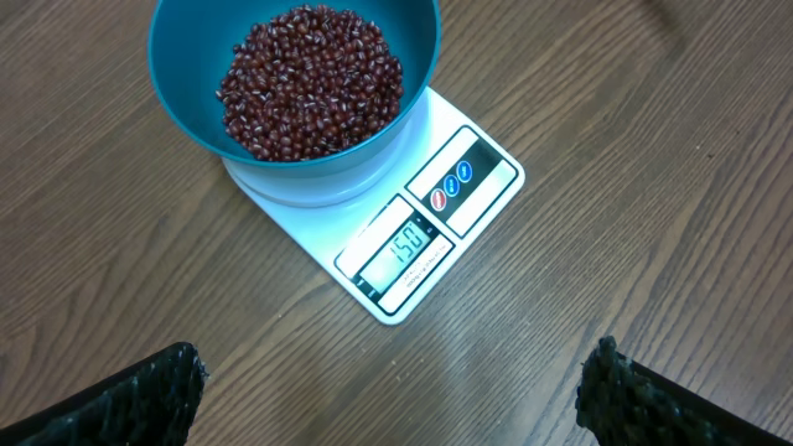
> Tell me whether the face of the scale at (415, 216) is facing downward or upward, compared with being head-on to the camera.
up
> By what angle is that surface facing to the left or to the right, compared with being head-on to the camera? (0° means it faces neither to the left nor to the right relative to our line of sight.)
right by 5°
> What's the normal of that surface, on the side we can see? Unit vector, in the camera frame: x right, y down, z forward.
x=0.04, y=-0.18, z=-0.98
